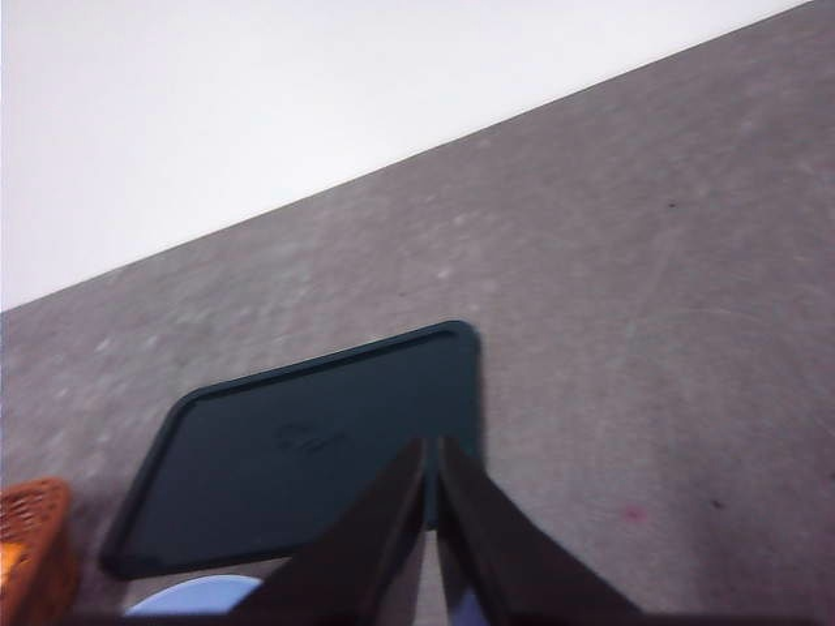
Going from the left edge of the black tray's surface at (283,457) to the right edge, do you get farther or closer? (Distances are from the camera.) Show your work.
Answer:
Normal (right, down, forward): (-0.38, -0.73, -0.57)
Result: Closer
